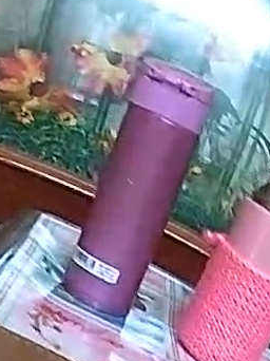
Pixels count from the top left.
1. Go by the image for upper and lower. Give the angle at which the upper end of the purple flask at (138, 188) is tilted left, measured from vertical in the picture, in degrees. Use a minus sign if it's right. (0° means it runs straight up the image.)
-19
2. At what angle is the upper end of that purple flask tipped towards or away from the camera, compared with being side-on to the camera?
5° towards
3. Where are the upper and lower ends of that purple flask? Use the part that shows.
(177, 67) and (92, 308)
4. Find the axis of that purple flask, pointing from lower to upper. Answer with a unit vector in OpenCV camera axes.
x=0.38, y=-0.92, z=-0.08
